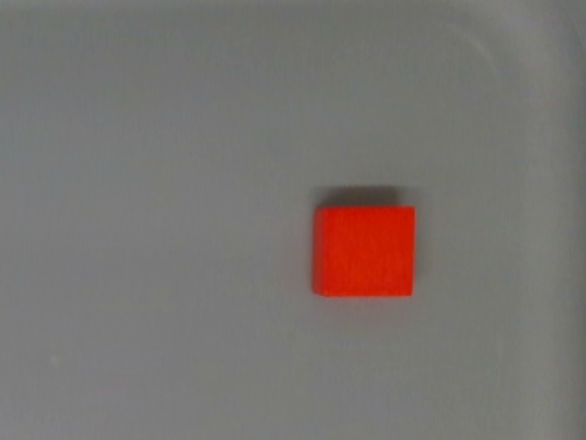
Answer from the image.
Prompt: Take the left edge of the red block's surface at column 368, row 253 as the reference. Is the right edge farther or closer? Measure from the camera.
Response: Farther.

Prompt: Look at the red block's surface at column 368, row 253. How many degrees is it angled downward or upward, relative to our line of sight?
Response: 4 degrees upward.

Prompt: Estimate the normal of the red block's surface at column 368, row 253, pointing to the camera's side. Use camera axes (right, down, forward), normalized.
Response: [0.23, -0.10, -0.97]

